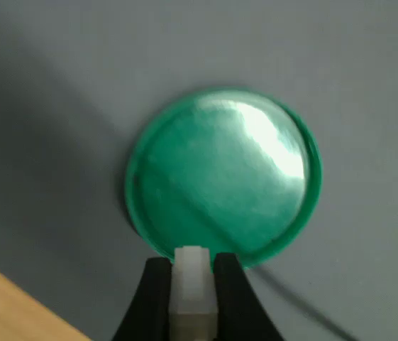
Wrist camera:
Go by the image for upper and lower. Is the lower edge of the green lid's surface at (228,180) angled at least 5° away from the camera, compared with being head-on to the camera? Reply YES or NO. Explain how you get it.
Normal (right, down, forward): x=0.17, y=0.30, z=-0.94
Result: YES
